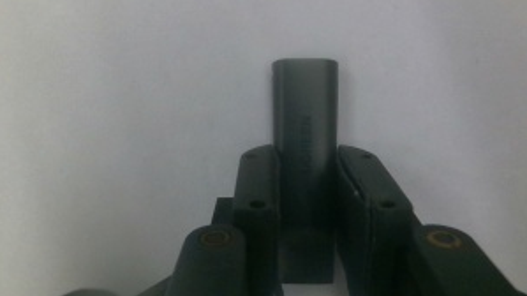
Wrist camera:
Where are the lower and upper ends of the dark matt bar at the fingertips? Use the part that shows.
(308, 283) and (308, 60)

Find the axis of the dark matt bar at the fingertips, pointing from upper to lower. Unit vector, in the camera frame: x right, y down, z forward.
[0.00, 1.00, 0.00]

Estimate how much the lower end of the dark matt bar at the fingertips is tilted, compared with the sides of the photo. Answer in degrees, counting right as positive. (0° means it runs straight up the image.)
0

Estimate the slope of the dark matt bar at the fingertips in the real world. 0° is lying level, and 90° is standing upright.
4°

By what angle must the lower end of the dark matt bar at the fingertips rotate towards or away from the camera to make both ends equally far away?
turn it 4° towards the camera

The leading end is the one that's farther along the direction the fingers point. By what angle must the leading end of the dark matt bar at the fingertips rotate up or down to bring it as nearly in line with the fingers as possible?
turn it 73° down

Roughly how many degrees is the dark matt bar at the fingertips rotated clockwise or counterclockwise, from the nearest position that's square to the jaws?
0°

